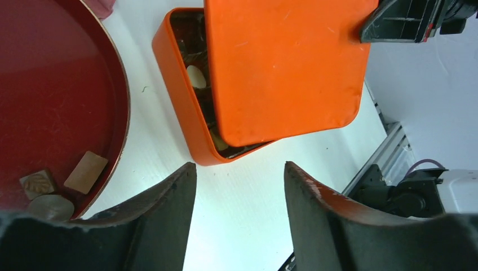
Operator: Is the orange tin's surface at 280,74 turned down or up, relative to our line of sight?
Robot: down
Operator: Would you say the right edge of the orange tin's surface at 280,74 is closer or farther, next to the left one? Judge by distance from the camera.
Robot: farther
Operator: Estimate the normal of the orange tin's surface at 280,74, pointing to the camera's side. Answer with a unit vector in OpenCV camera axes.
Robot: x=0.25, y=0.41, z=-0.88
